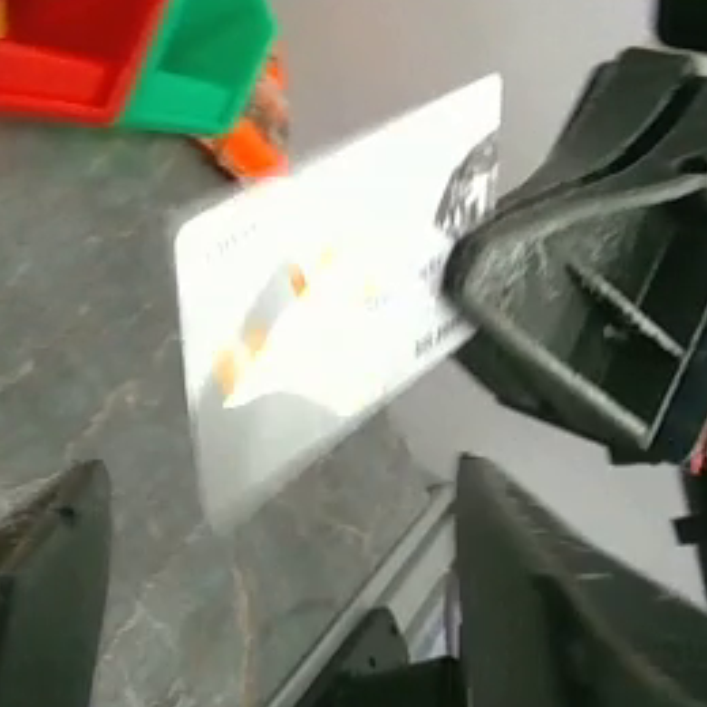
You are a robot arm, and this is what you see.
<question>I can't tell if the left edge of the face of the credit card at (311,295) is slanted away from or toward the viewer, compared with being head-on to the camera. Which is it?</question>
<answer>toward</answer>
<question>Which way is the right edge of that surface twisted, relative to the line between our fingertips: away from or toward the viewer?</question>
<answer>away</answer>
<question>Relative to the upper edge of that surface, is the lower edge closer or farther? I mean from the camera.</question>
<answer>farther</answer>
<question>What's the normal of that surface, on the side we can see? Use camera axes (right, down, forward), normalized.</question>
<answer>[0.78, 0.25, -0.57]</answer>
